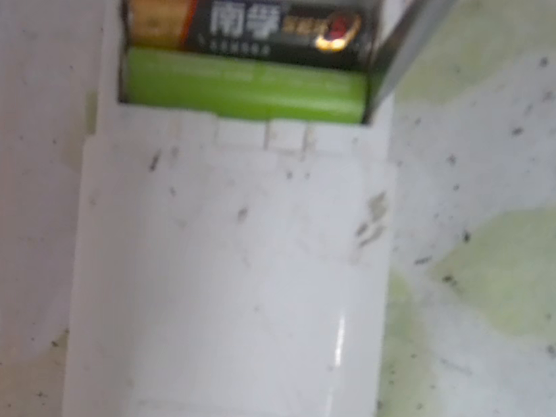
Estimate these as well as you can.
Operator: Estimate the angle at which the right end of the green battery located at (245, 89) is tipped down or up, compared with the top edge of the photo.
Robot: 7 degrees down
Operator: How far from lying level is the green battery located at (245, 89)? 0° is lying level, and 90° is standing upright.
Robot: 14 degrees
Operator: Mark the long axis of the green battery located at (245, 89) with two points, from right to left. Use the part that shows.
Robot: (366, 103) and (125, 75)
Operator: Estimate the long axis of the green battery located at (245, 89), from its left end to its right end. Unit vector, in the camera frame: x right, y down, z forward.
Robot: [0.98, 0.13, 0.13]
